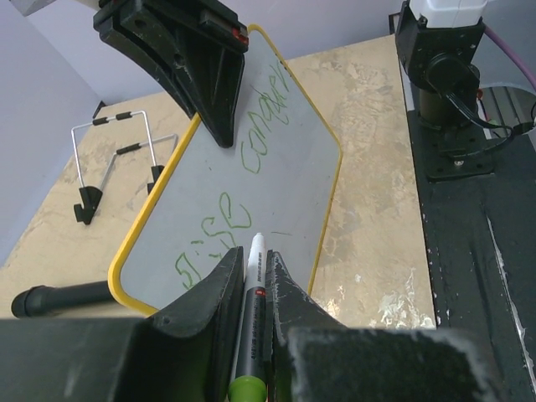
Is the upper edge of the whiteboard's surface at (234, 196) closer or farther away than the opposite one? Farther away
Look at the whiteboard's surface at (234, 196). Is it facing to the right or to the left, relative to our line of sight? Right
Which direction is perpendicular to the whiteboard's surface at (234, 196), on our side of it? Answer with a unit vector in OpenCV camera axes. (0.77, -0.11, -0.63)
